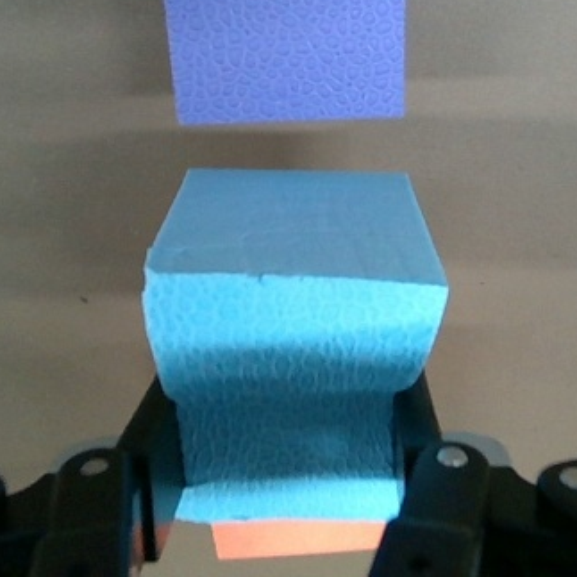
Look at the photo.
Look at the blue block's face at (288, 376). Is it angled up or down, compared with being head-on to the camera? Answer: Down.
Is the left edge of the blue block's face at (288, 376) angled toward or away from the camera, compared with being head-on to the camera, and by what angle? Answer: Away by 3 degrees.
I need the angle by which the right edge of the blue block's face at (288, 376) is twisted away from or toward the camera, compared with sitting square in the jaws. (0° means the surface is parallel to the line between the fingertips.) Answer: 0 degrees.
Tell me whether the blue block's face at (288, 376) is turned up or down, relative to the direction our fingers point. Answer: Down.
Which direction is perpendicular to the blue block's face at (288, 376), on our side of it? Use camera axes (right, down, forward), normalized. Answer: (-0.05, 0.50, -0.86)
